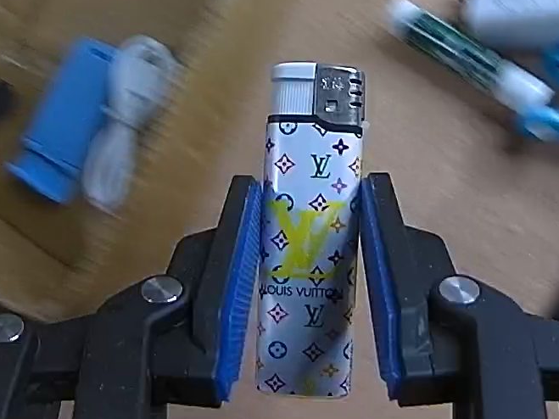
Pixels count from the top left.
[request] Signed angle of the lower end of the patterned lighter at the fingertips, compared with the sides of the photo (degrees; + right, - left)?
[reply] -4
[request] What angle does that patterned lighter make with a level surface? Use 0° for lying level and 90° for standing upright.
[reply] 16 degrees.
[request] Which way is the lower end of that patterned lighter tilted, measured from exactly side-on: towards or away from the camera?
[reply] Away.
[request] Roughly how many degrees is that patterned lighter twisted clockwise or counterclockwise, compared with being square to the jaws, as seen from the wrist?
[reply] 4 degrees clockwise.
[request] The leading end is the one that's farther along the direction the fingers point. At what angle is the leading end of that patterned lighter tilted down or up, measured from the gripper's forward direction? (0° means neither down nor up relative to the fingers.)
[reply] 65 degrees up.
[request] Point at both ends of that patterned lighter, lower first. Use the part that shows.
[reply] <301, 395> and <322, 63>
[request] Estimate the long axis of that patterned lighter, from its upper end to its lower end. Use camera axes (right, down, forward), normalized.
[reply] x=-0.06, y=0.99, z=0.12
